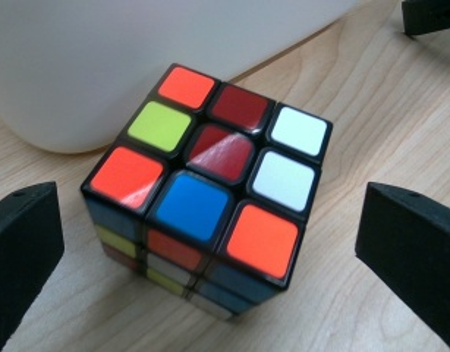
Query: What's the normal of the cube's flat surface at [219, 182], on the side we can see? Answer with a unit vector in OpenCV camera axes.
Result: x=0.20, y=-0.50, z=-0.84
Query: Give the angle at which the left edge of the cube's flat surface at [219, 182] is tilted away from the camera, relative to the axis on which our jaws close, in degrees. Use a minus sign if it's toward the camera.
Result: -4
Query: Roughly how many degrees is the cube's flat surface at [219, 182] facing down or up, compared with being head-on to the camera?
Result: 29 degrees up.
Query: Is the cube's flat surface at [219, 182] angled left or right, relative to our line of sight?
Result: Right.
